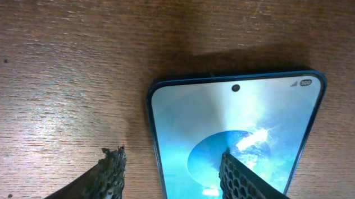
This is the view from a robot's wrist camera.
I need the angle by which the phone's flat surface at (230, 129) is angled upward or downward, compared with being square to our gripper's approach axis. Downward by 4°.
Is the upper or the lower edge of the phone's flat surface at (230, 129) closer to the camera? The upper edge.
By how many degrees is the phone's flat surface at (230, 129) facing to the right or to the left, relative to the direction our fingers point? To the right by 1°.
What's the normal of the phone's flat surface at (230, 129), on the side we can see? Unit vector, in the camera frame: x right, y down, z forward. [0.03, 0.51, -0.86]
